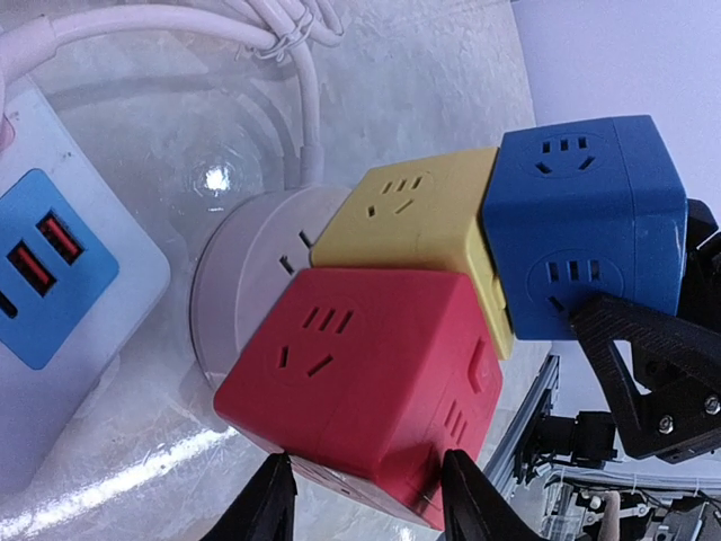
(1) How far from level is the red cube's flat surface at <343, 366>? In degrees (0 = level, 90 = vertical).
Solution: 87°
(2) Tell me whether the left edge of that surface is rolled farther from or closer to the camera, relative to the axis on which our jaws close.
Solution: Farther
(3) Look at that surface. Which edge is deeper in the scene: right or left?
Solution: Left
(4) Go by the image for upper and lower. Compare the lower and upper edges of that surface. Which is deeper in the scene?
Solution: Upper
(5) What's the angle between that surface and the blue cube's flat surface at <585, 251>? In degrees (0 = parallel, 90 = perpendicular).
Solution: 82°
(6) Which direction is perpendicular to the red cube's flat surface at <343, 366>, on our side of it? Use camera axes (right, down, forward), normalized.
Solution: x=-0.40, y=-0.69, z=-0.60
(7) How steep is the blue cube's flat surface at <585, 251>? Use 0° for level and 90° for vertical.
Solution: 85°
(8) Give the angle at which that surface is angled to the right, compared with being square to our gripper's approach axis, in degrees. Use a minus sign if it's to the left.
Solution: -25
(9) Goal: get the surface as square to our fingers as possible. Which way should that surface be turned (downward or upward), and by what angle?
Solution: Turn it up by 16°
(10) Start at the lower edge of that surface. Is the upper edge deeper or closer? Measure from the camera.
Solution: Closer
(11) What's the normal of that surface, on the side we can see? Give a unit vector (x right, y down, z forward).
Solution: x=-0.40, y=0.62, z=-0.68
